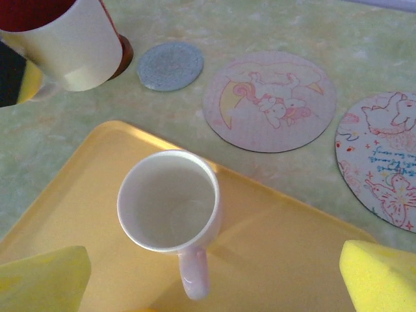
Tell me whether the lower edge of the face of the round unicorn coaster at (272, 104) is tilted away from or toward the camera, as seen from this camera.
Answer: Toward the camera
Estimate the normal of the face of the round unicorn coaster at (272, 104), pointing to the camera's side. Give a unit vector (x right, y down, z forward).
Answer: x=-0.14, y=-0.46, z=-0.88
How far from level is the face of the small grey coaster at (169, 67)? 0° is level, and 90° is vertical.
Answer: 1 degree
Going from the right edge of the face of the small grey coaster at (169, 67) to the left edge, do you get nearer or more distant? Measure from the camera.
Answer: More distant
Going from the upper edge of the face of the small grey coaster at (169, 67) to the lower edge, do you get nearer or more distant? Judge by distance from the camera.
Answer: Nearer
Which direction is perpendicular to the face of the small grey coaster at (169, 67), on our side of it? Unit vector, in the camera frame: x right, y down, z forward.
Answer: x=-0.13, y=-0.45, z=-0.88
